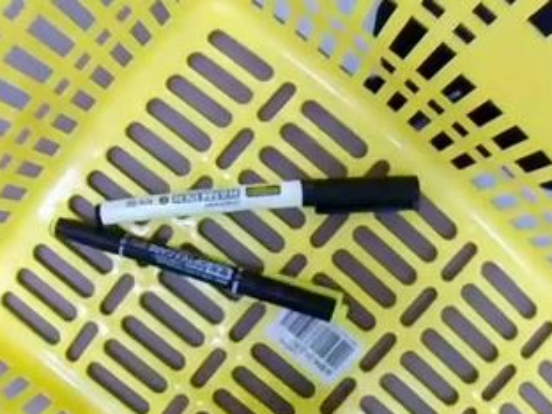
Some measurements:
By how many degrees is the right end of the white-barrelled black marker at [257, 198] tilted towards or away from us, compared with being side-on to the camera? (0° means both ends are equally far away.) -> 9 degrees towards
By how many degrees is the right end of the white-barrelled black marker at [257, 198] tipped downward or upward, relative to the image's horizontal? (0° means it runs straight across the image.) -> 4 degrees up
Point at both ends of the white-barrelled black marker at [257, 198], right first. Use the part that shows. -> [418, 193] and [97, 214]
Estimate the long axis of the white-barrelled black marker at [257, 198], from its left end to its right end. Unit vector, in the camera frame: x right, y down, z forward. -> [0.99, -0.06, -0.12]
